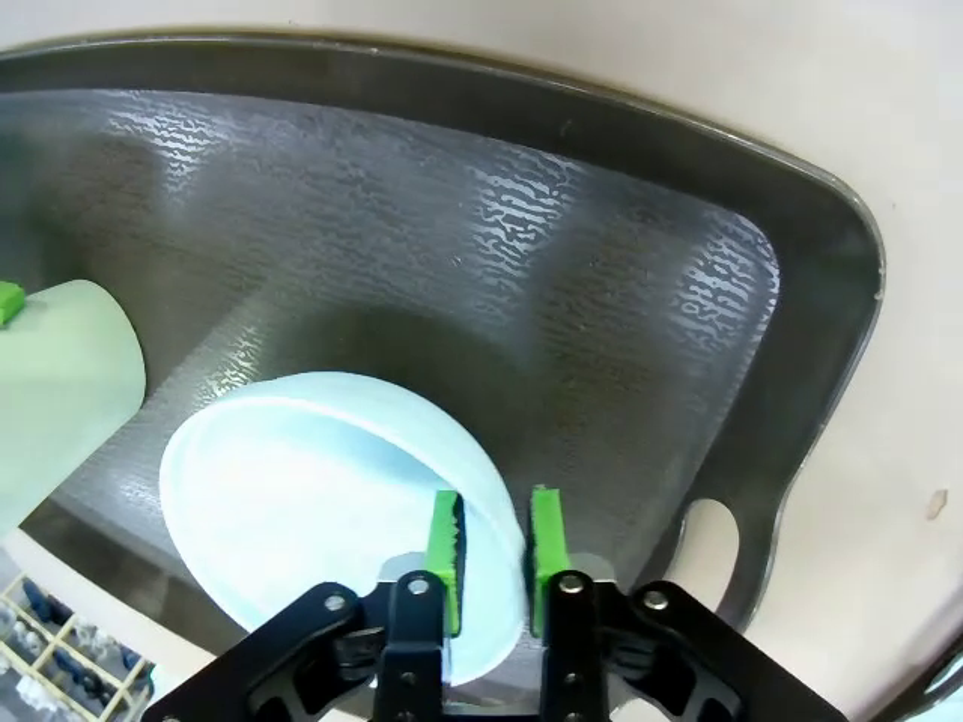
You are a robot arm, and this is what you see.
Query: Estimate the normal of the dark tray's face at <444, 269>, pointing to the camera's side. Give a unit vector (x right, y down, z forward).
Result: [-0.20, 0.42, -0.89]
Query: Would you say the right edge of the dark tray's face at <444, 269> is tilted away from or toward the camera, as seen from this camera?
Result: toward
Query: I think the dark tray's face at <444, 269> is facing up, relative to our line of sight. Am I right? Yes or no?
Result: no
